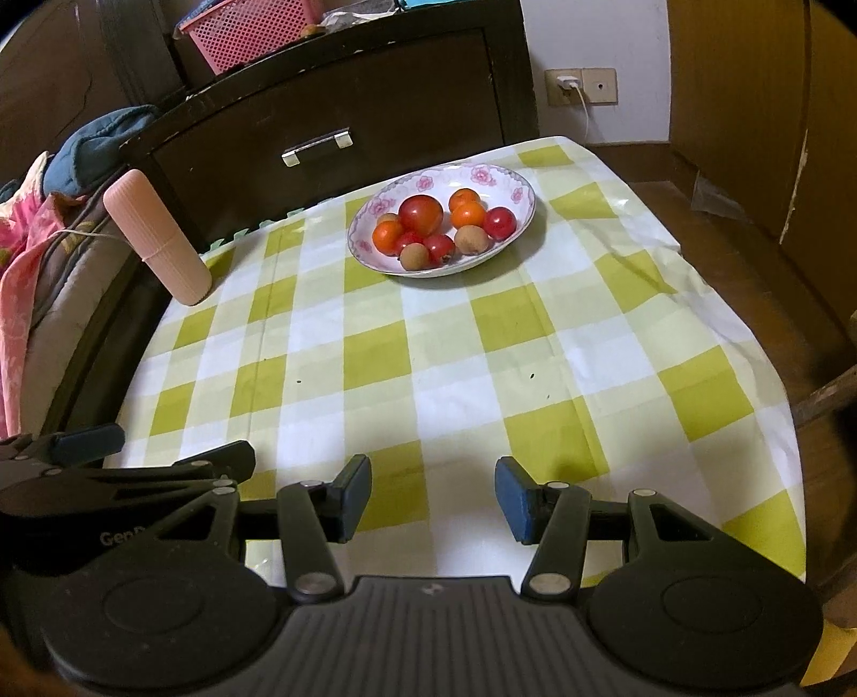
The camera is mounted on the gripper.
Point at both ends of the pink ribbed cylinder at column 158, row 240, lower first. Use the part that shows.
column 203, row 299 and column 117, row 179
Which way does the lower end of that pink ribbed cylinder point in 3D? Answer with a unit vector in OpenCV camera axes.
[0.21, 0.60, 0.77]
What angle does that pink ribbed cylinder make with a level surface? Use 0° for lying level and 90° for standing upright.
86°
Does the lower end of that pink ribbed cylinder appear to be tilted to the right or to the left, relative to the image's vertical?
right
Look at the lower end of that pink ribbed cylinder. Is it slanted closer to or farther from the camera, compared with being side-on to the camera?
farther
